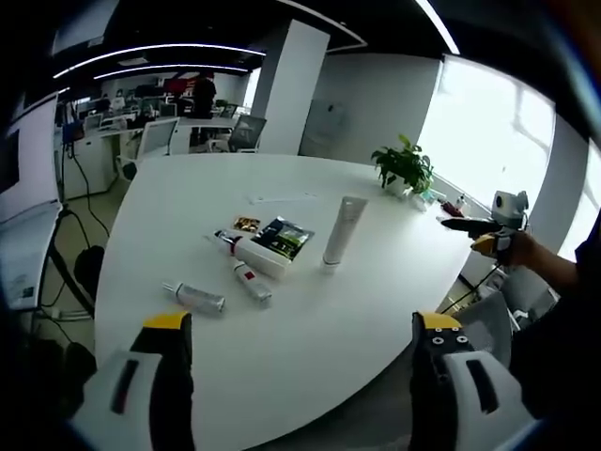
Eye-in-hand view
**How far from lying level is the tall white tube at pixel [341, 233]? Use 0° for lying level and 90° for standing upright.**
87°

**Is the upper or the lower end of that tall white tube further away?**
lower

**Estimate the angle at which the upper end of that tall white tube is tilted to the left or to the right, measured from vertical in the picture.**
right by 22°

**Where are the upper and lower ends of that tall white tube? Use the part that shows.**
[356, 195] and [326, 270]

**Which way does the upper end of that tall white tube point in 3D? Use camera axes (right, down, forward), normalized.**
[0.23, -0.84, -0.49]

